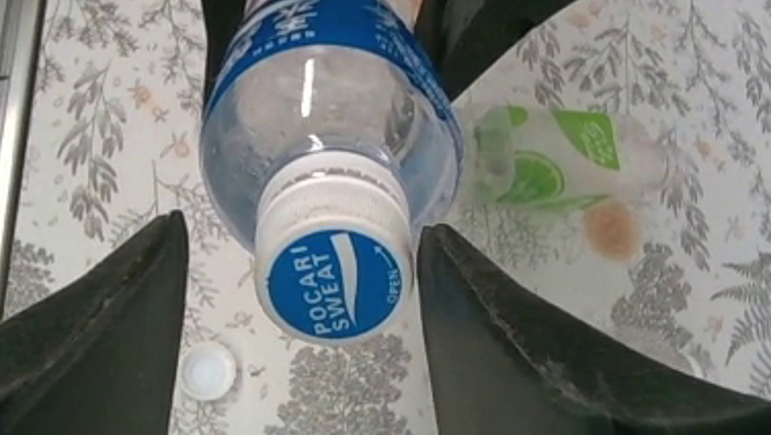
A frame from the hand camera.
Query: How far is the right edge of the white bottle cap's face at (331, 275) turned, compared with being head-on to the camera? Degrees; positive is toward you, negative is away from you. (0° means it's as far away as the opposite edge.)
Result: -2
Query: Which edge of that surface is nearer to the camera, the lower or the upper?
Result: Upper.
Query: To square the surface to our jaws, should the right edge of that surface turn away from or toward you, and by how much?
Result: Turn it 1 degree toward me.
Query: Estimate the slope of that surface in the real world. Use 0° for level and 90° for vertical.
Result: 49 degrees.
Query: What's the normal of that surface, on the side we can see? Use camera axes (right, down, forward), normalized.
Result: [0.09, 0.51, -0.86]
